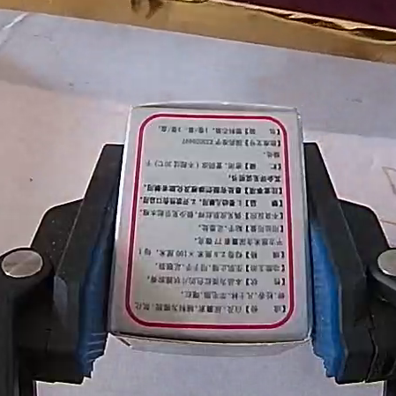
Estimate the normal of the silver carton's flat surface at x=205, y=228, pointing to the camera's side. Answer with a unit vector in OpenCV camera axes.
x=0.02, y=-0.35, z=-0.94
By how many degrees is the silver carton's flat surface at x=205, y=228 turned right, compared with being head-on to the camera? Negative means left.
2
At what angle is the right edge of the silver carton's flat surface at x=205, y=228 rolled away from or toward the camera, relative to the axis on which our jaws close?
Away by 1°.
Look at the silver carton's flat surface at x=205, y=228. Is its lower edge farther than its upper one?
No.
